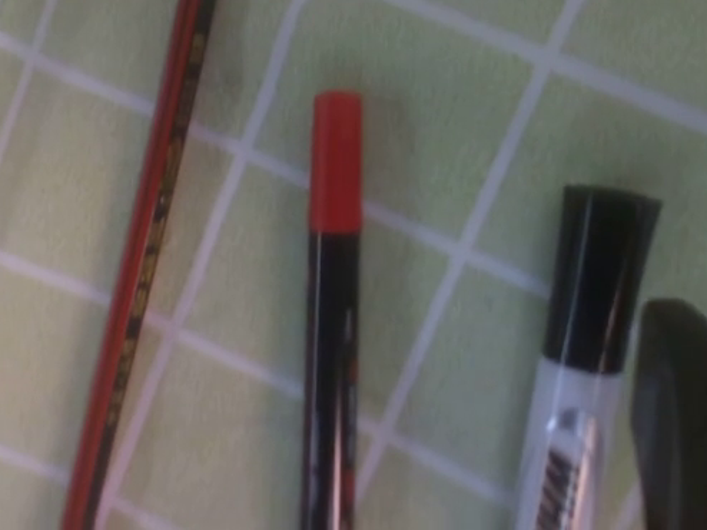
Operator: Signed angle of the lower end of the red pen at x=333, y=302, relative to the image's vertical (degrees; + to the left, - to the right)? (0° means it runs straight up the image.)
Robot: 1
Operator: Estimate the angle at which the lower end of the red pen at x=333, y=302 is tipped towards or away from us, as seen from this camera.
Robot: 13 deg away
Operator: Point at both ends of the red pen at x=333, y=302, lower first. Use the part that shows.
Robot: x=327, y=529 and x=338, y=92
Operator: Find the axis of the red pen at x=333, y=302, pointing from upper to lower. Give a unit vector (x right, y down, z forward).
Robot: [-0.02, 0.99, 0.16]
